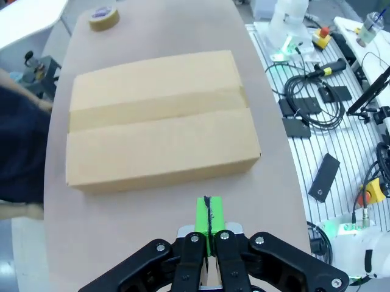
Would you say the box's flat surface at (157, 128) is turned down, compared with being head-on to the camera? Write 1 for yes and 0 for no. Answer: 0
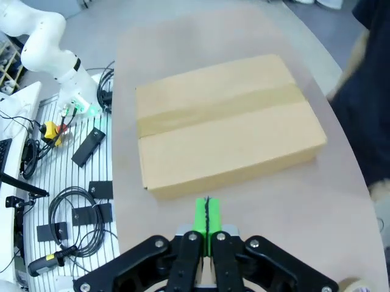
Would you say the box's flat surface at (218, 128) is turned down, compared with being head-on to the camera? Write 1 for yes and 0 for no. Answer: 0
